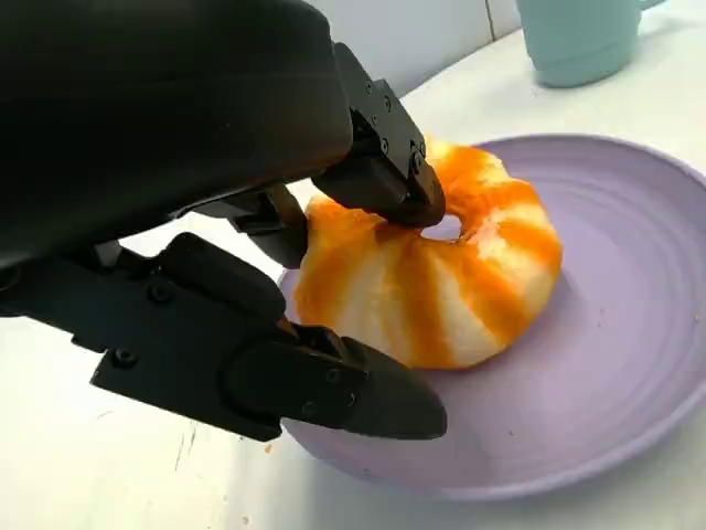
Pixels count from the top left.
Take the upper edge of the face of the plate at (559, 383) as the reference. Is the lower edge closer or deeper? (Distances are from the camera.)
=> closer
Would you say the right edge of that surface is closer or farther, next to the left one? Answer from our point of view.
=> closer
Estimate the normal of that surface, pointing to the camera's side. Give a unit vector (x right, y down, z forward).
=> (-0.44, -0.72, -0.54)
